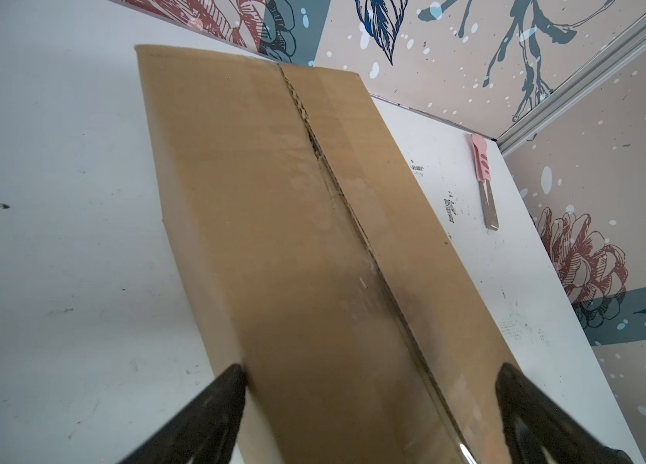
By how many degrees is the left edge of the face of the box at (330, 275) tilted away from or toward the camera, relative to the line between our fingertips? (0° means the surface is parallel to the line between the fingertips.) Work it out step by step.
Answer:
Normal (right, down, forward): (0.28, -0.42, -0.86)
Line between the fingertips: (0.99, 0.00, -0.16)
Result: toward by 25°
